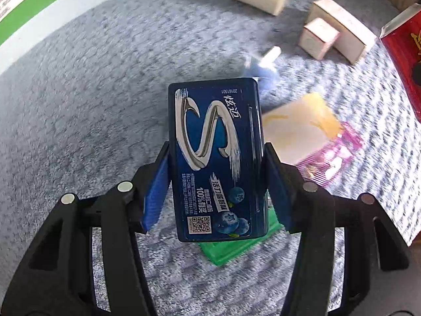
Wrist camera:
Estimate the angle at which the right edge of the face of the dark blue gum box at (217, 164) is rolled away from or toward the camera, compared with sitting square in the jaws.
Toward by 1 degree.

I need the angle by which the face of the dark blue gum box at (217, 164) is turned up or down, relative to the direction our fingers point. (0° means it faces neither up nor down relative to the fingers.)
Up by 29 degrees.

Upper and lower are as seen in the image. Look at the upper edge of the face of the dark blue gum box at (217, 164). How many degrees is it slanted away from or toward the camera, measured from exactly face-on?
Toward by 4 degrees.

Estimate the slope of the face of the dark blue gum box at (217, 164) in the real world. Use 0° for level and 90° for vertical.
13 degrees.

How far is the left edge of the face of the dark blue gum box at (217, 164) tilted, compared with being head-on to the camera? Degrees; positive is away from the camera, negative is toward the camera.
0

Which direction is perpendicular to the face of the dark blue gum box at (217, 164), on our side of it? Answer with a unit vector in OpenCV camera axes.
[-0.04, 0.04, -1.00]

